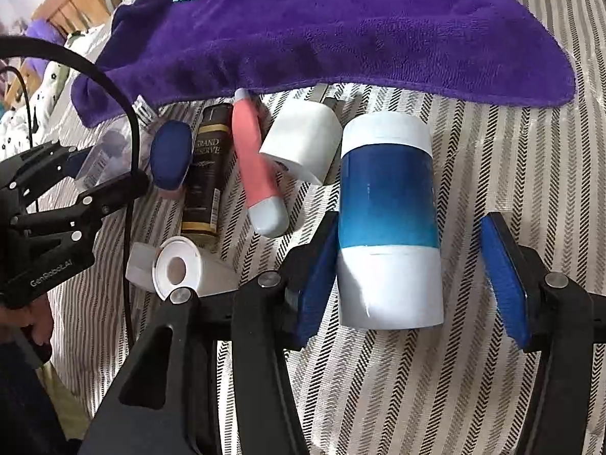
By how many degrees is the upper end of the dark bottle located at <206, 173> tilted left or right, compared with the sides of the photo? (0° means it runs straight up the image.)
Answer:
Right by 10°.
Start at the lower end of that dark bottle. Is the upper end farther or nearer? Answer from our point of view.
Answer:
Farther.
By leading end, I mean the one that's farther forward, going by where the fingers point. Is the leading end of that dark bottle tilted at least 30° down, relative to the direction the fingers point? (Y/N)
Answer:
N
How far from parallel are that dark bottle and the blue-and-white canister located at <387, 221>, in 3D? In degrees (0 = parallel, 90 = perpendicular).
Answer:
5°.
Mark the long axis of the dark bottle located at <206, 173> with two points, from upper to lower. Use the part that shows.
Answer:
<223, 101> and <196, 247>
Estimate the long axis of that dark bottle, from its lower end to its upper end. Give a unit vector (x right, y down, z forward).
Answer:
(0.04, -0.97, 0.23)
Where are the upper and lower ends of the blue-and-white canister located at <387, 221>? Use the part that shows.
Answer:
<386, 111> and <391, 330>
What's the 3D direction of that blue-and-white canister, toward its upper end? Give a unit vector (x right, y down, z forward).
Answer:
(0.06, -0.99, 0.14)
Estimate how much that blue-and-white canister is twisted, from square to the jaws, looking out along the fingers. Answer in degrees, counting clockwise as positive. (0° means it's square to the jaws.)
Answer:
-3
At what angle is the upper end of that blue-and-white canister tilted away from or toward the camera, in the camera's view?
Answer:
Away from the camera by 11°.
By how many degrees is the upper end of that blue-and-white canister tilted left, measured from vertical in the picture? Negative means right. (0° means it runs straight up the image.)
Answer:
1
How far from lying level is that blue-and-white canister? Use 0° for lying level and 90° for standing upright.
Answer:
3°.
